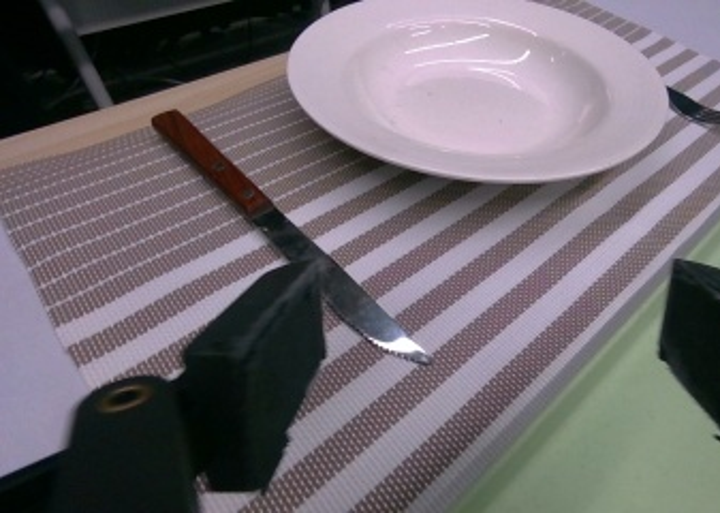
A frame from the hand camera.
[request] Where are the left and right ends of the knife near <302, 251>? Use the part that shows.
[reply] <160, 112> and <423, 370>
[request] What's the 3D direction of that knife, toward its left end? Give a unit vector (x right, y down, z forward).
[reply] (-0.64, -0.60, 0.49)
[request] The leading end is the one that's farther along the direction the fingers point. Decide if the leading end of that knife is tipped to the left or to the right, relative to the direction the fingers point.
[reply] To the left
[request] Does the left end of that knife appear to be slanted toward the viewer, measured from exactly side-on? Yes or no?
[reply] No
